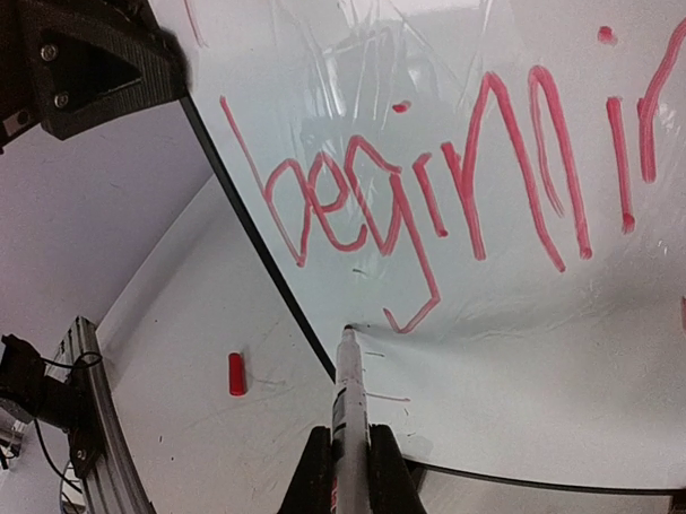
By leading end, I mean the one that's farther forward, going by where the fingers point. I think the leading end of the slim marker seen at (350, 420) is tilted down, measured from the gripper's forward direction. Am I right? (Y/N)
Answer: Y
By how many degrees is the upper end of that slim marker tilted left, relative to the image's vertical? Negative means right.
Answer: 0
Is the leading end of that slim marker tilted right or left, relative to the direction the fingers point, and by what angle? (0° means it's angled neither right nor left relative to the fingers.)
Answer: 1 degree left
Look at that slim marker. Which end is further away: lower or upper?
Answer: upper
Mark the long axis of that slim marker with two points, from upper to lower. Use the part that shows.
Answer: (350, 327) and (351, 513)
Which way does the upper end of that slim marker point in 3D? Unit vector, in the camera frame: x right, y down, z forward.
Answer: (0.01, -0.31, 0.95)
